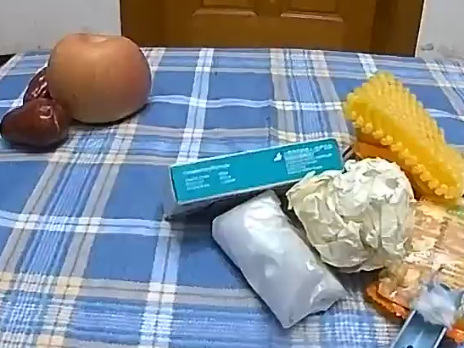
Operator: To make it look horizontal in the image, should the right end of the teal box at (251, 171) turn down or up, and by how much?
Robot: Turn it down by 13 degrees.
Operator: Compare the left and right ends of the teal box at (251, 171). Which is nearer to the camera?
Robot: Left.
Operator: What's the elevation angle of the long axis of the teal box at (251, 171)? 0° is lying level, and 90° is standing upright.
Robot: 3 degrees.
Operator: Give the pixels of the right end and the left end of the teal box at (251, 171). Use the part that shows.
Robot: (340, 152) and (162, 192)
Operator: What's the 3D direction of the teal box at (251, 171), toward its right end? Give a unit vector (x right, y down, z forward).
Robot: (0.94, -0.22, 0.25)
